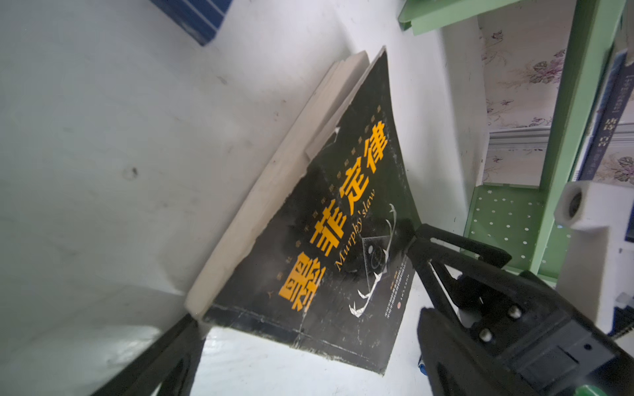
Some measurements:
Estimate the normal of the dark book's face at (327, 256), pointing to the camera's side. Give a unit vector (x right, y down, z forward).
x=0.71, y=0.19, z=-0.68

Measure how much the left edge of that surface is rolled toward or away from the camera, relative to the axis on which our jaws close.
43 degrees toward

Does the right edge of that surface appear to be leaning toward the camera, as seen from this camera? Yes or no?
no

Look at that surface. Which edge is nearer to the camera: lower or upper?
upper

